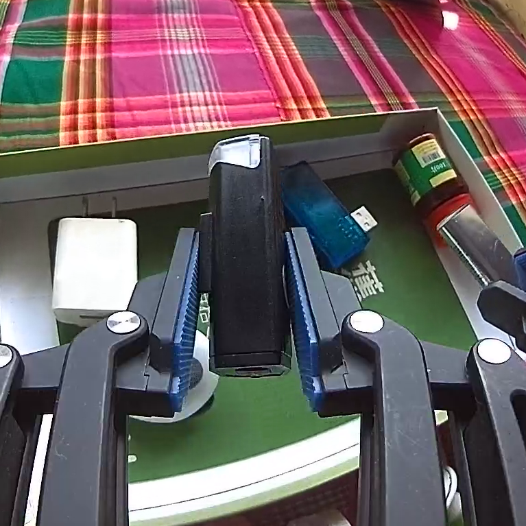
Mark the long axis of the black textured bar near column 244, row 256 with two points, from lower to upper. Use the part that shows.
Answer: column 250, row 377 and column 238, row 135
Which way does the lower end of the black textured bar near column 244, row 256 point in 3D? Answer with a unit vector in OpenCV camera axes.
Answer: x=0.06, y=0.96, z=-0.28
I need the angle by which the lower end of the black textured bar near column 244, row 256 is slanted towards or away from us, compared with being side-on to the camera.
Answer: 19 deg towards
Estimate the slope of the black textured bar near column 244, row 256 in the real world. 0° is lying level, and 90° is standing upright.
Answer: 7 deg
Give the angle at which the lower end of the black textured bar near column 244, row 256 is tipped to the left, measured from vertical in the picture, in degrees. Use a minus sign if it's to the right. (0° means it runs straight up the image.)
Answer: -3
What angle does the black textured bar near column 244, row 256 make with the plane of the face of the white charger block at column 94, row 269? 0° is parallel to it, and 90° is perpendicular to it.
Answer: 8 deg
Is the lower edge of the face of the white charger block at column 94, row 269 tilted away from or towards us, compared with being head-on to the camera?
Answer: Towards
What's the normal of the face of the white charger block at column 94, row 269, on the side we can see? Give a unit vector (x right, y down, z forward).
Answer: x=0.24, y=-0.42, z=-0.87
